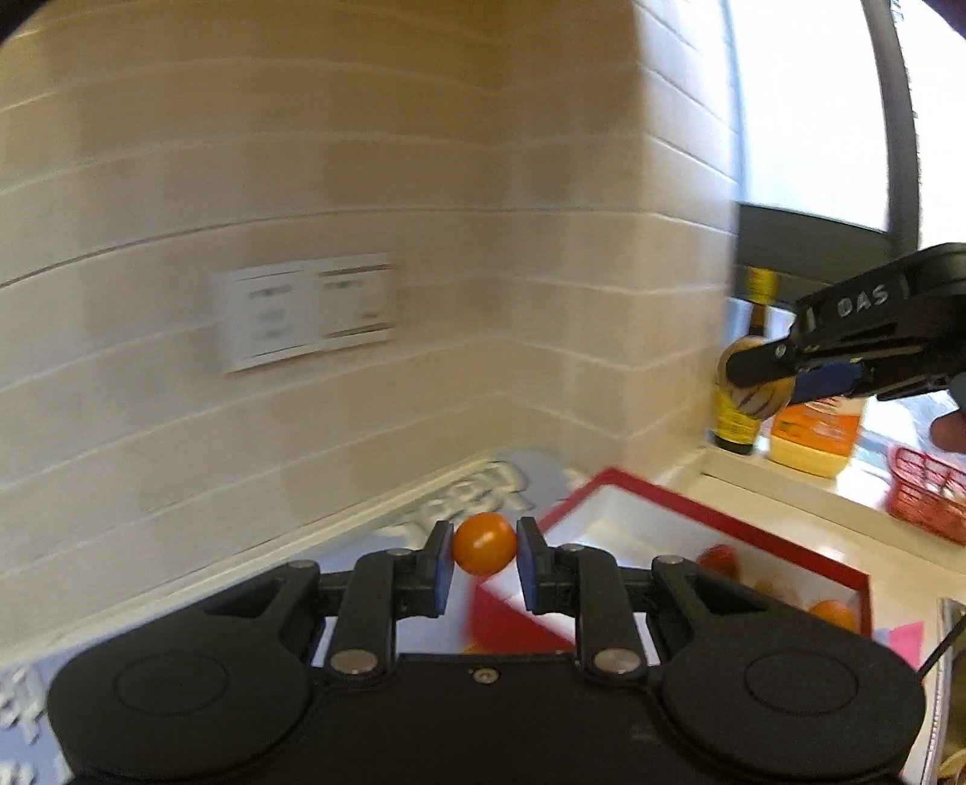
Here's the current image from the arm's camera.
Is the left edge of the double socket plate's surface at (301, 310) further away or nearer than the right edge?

nearer

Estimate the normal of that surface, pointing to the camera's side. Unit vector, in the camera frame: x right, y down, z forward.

[0.68, 0.23, -0.70]

